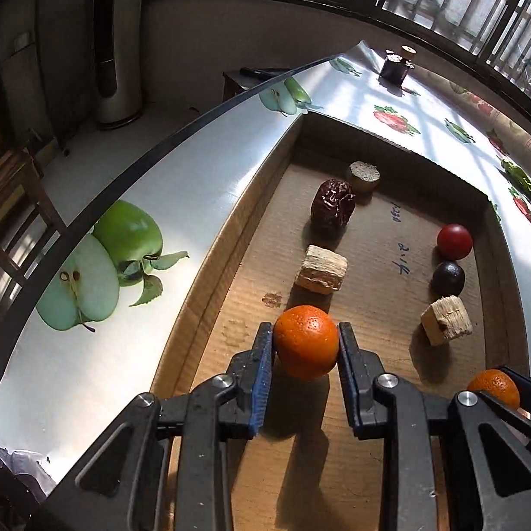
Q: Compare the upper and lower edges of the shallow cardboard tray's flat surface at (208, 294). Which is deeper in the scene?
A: The lower edge.
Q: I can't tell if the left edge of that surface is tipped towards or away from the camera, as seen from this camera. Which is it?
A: Towards the camera.
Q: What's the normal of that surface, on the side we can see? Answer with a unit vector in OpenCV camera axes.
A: x=0.95, y=0.22, z=-0.23
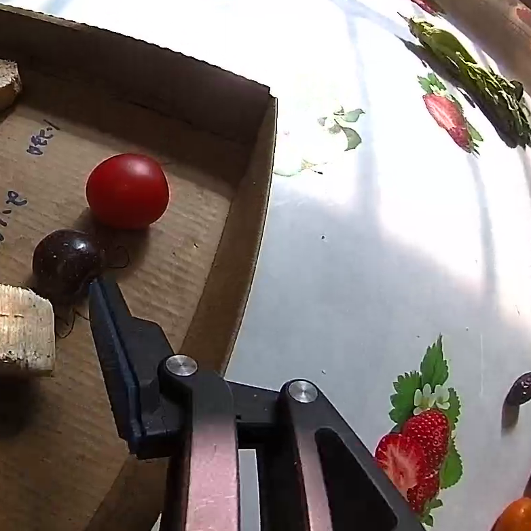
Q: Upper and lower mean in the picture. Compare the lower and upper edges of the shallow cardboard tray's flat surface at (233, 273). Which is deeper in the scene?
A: The upper edge.
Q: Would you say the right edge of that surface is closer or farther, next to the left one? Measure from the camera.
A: Closer.
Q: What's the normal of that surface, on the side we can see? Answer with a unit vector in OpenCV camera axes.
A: x=-0.81, y=-0.41, z=-0.41
